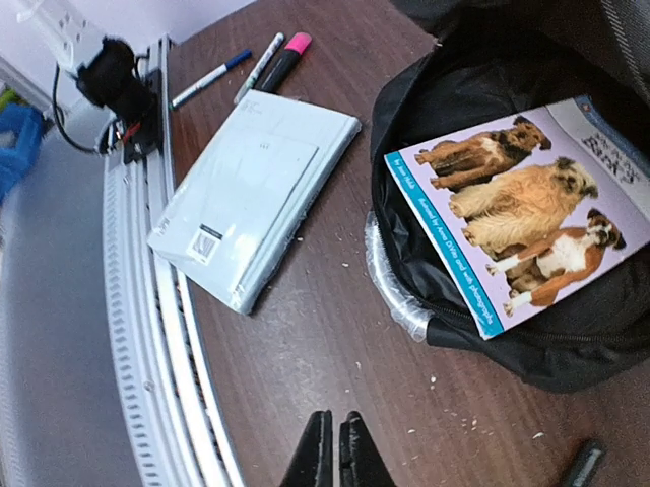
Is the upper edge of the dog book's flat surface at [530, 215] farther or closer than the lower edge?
farther
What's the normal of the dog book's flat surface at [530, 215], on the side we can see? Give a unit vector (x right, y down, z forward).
(-0.18, -0.52, -0.83)
